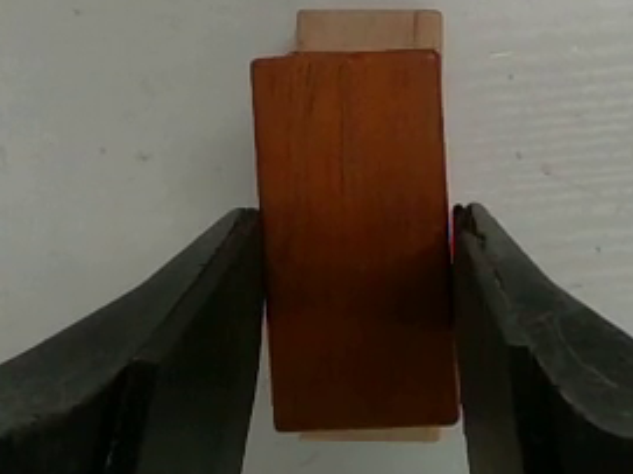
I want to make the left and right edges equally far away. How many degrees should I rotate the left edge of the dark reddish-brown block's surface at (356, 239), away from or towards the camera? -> Turn it 4° towards the camera
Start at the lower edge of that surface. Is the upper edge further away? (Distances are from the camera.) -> Nope
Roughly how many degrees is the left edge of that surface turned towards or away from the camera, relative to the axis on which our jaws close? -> 2° away
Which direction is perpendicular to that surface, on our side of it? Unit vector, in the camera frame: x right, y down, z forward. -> [-0.11, 0.14, -0.98]
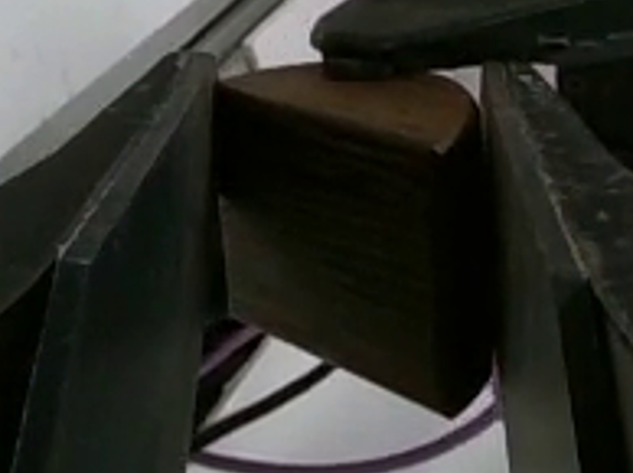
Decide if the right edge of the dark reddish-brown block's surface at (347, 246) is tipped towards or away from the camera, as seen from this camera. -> Towards
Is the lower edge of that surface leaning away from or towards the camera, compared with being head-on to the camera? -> Away
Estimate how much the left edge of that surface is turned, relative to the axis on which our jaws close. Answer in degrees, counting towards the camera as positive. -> -32
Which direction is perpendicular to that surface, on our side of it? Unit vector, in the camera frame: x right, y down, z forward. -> [-0.58, 0.35, -0.73]
